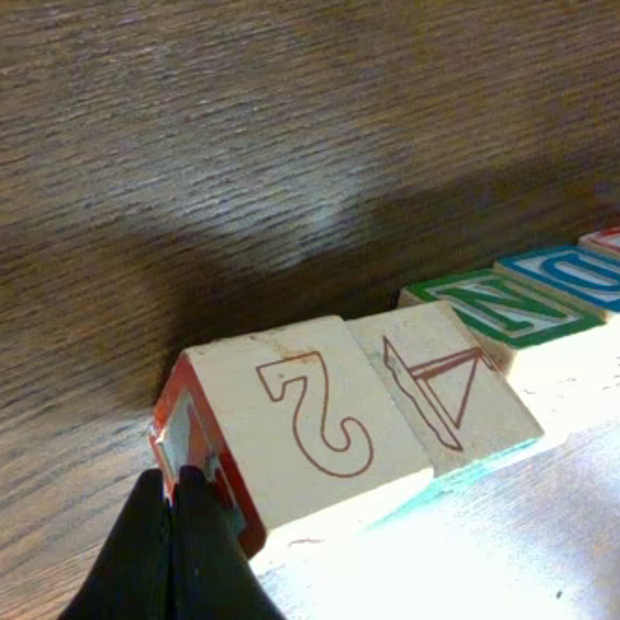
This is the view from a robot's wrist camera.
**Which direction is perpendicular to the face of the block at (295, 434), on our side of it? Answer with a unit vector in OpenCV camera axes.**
[0.32, -0.59, -0.74]

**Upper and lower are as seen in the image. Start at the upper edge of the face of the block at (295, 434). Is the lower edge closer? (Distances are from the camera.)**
Yep

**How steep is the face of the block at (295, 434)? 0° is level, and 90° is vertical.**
63 degrees

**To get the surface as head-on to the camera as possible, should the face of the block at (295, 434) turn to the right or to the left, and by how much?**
Turn it 20 degrees left

